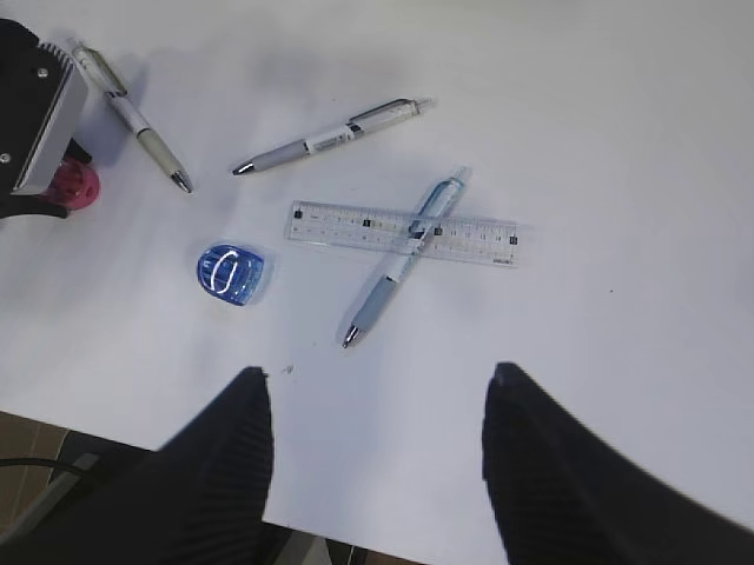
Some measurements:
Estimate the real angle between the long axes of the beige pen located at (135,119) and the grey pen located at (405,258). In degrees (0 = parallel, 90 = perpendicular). 71°
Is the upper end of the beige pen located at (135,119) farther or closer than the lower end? Farther
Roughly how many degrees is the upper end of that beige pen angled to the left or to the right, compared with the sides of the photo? To the left by 37°
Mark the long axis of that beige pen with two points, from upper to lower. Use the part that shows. (73,37) and (190,192)
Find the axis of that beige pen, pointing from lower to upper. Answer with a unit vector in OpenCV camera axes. x=-0.61, y=-0.78, z=0.11
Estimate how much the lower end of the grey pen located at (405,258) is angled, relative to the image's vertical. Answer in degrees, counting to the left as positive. 33
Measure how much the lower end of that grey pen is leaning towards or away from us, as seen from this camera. Towards us by 8°
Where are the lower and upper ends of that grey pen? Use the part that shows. (346,349) and (464,165)
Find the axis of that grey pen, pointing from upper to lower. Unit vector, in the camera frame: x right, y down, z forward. x=-0.54, y=0.84, z=-0.07
